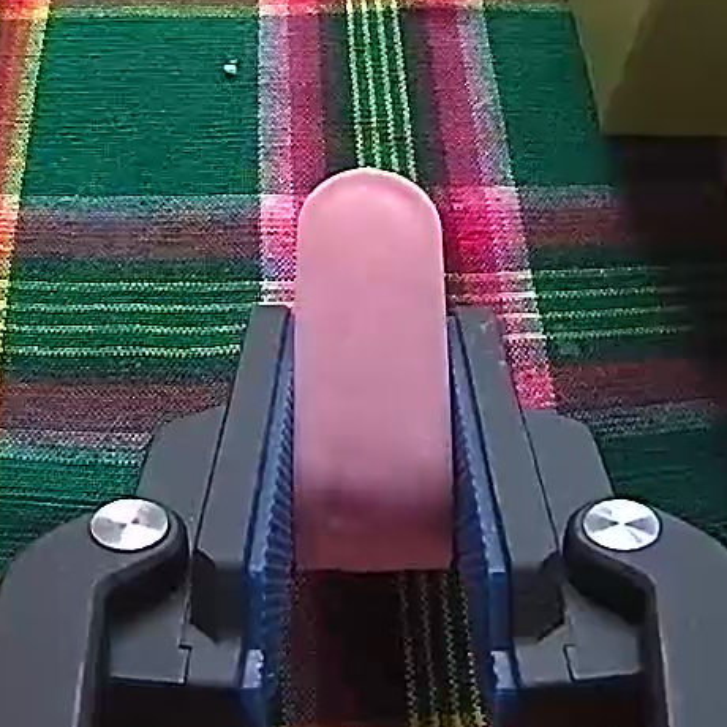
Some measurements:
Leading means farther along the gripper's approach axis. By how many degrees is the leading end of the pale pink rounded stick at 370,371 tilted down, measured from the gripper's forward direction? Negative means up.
-49
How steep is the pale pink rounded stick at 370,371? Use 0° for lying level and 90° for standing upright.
12 deg
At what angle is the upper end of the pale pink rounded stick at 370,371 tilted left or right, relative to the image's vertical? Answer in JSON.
{"direction": "none", "degrees": 0}
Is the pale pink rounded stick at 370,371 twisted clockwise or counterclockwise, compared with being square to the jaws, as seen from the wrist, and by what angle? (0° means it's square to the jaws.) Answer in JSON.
{"direction": "none", "degrees": 0}
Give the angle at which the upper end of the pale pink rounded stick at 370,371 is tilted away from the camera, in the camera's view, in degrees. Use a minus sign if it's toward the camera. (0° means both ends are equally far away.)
10
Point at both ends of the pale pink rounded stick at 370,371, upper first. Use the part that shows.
370,169 and 370,573
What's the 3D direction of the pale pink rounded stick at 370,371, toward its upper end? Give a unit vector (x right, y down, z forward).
(0.00, -0.99, 0.17)
